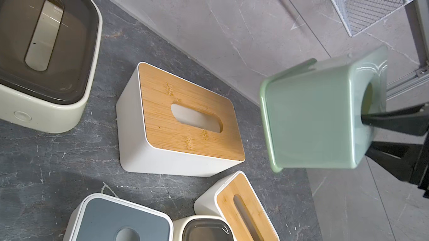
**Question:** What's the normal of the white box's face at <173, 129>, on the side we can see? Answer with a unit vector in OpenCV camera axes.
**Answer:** [0.67, -0.45, -0.59]

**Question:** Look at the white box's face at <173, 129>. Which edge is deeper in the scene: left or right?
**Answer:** Right

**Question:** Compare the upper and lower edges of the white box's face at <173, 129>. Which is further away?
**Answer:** Upper

